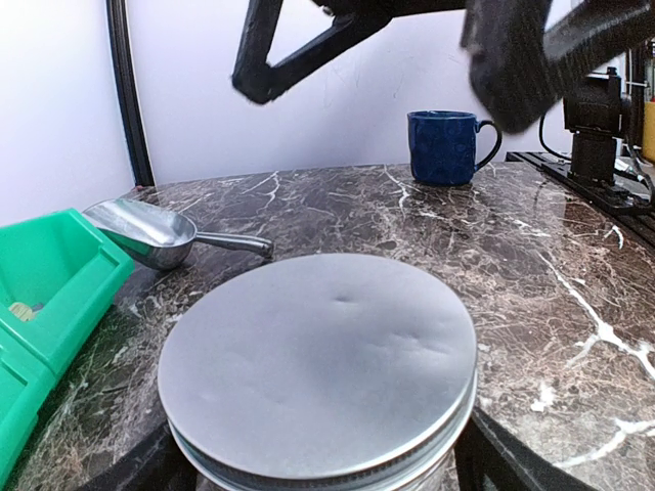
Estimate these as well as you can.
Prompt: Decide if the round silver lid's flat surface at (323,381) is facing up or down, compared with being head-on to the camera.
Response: Up.

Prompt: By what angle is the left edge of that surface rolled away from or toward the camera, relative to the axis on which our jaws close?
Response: 6° away.

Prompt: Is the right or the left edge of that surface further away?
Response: Left.

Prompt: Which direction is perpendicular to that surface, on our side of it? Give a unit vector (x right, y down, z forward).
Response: (-0.11, -0.87, -0.48)

